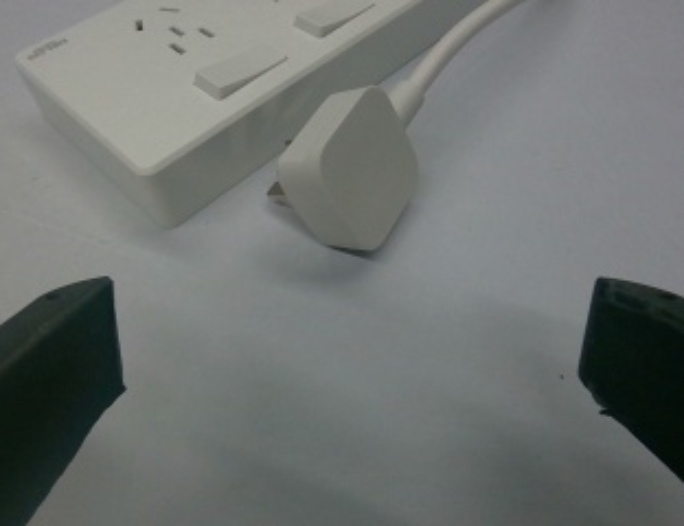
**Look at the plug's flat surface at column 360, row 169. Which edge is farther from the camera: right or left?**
Right.

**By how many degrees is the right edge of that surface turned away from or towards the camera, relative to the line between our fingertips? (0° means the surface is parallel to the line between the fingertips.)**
Away by 42°.

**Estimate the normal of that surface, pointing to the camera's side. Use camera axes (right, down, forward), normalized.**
[0.73, 0.10, -0.67]

